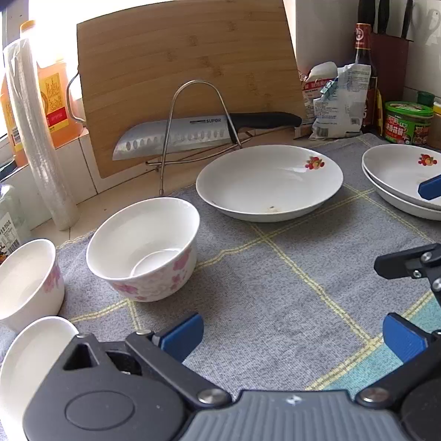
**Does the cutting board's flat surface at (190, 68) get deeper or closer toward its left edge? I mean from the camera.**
closer

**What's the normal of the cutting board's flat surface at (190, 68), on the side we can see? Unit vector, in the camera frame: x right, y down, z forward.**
[0.34, 0.19, -0.92]

